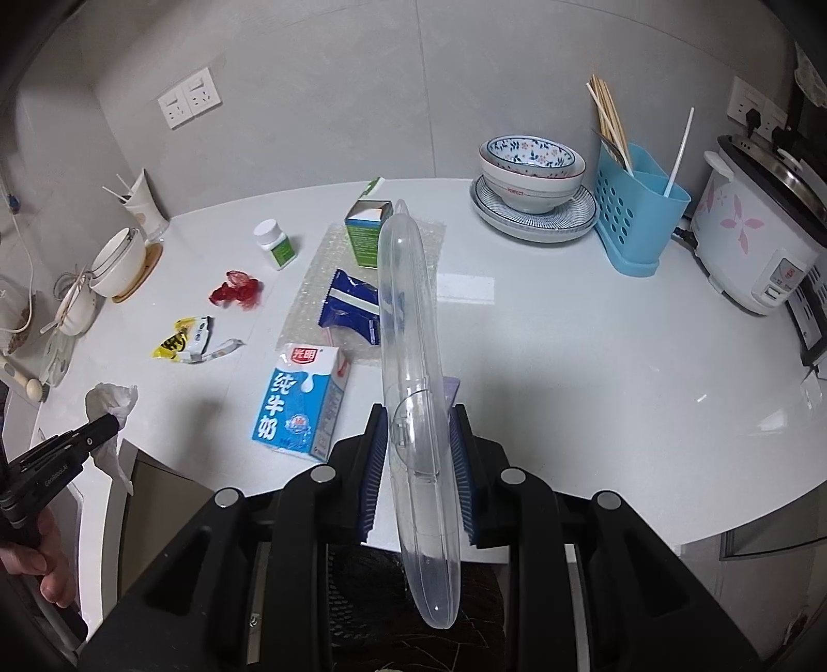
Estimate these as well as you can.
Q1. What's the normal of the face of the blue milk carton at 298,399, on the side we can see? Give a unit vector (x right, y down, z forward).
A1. (-0.11, -0.56, -0.82)

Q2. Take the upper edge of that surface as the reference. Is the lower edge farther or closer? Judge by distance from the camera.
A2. closer

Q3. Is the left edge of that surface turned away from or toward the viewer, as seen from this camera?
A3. away from the viewer

